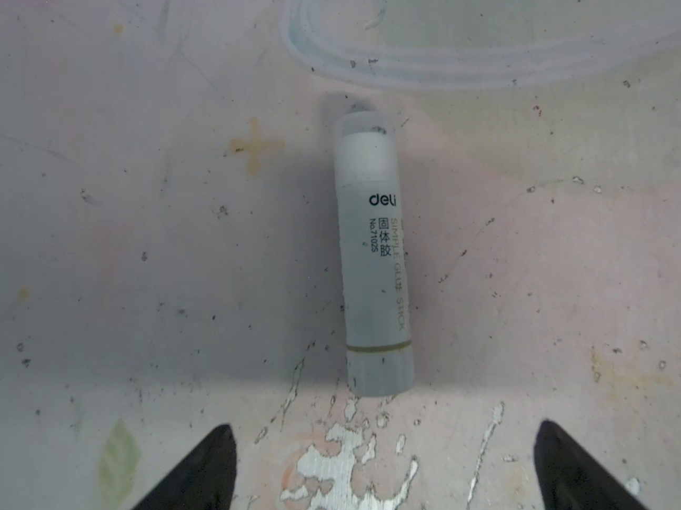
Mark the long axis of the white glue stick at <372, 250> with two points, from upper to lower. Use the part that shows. <363, 110> and <382, 396>
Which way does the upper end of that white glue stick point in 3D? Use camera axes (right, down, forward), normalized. [-0.07, -1.00, 0.06]
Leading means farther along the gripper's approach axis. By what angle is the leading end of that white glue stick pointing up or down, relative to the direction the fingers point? Up by 57 deg
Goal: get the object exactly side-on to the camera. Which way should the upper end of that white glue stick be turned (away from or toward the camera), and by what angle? Turn it toward the camera by 4 deg
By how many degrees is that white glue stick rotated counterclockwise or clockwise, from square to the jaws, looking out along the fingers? Counterclockwise by 5 deg
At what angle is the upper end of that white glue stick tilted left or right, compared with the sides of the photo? Left by 4 deg
